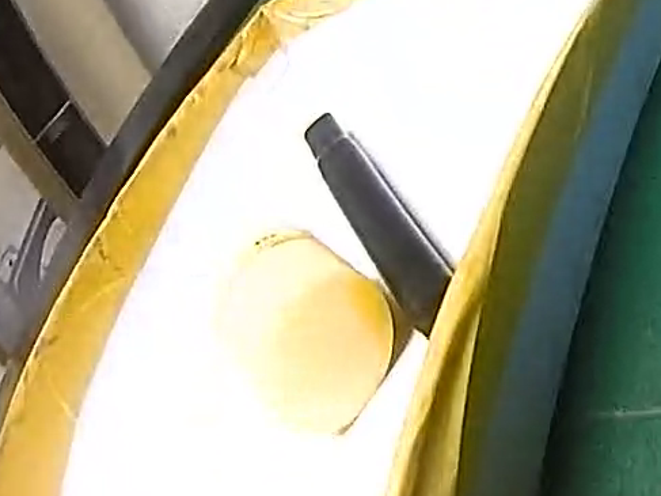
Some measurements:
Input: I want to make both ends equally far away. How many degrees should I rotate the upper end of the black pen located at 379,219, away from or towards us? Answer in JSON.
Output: {"turn": "towards", "degrees": 59}
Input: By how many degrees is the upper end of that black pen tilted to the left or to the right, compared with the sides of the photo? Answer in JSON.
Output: {"direction": "left", "degrees": 33}
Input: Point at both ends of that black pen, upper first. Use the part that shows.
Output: 318,118 and 446,318
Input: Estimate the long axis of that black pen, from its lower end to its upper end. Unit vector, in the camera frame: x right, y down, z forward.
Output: [-0.27, -0.45, 0.85]
